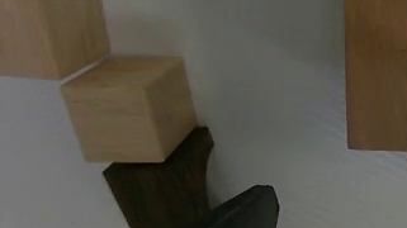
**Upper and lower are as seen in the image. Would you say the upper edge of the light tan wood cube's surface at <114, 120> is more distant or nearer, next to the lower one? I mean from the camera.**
Nearer.

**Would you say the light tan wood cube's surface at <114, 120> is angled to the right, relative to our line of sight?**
Nope.

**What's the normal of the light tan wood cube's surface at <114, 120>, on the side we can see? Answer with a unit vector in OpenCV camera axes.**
(-0.34, 0.42, -0.84)

